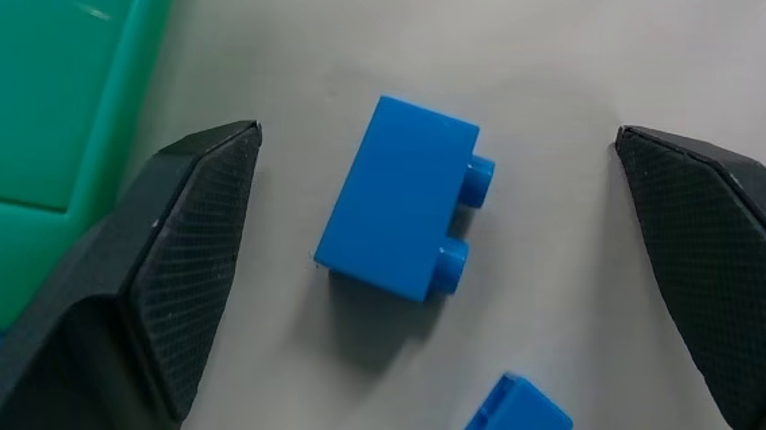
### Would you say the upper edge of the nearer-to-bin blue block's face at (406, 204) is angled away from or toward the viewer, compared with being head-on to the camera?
away

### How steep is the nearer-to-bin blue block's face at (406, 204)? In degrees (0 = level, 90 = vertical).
5 deg

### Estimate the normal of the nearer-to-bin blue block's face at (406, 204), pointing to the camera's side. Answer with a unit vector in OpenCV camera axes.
(0.00, -0.21, -0.98)

